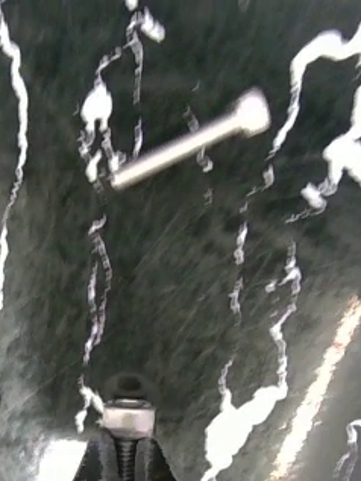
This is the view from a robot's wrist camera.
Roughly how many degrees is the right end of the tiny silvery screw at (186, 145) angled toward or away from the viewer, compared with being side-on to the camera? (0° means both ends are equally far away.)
away from the viewer by 4 deg
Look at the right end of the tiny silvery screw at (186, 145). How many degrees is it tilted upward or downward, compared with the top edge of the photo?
upward by 26 deg
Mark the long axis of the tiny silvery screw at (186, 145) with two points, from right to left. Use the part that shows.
(267, 107) and (109, 182)
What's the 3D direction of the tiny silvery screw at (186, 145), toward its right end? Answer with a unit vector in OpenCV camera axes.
x=0.91, y=-0.40, z=0.00
